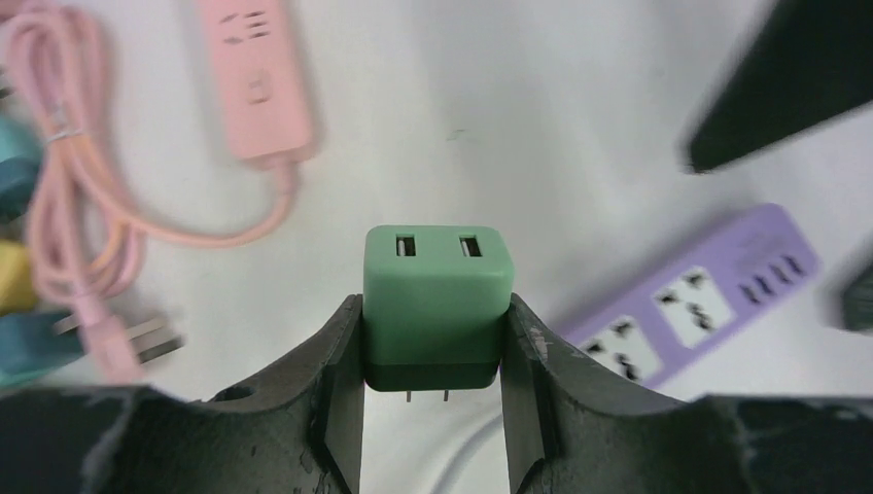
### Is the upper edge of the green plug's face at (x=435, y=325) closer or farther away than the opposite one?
Closer.

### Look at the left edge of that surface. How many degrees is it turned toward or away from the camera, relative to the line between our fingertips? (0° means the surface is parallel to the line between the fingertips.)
5 degrees toward the camera.

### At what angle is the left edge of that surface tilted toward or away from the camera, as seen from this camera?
5 degrees toward the camera.

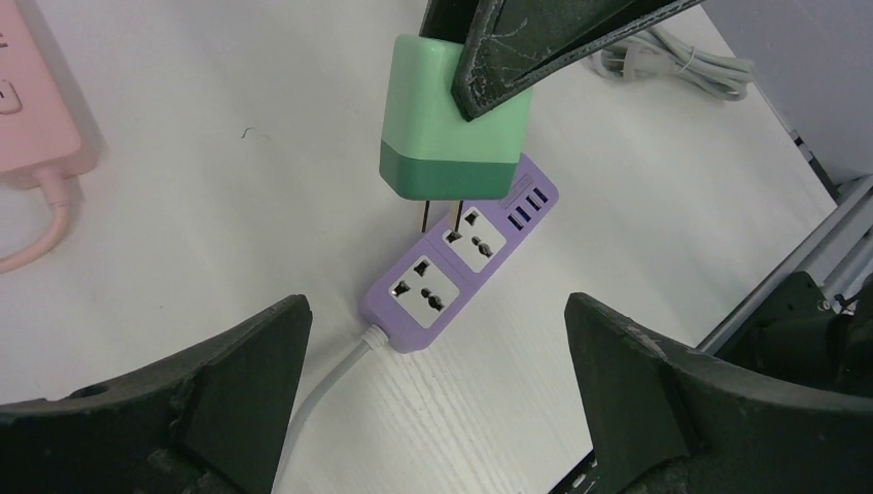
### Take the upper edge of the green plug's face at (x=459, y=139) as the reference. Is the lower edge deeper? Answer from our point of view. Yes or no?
Yes.

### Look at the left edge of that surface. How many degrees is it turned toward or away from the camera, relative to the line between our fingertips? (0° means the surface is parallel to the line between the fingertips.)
21 degrees toward the camera.

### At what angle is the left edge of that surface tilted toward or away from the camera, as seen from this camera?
24 degrees toward the camera.

